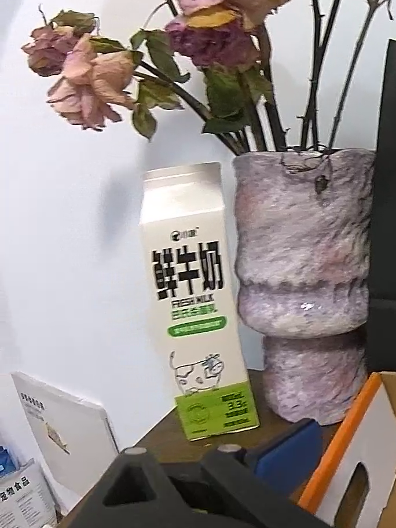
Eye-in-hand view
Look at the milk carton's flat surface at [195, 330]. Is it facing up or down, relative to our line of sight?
down
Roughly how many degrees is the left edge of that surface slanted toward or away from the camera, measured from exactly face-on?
away from the camera by 1 degree
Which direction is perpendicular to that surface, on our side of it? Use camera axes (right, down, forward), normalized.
x=-0.02, y=0.19, z=-0.98
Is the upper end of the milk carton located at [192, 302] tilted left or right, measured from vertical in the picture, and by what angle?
left by 9 degrees
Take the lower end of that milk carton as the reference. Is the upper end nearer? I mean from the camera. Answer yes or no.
yes
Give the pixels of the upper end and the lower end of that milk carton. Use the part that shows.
[179, 166] and [222, 435]
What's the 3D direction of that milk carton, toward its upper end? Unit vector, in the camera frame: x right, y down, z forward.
x=-0.14, y=-0.98, z=-0.16
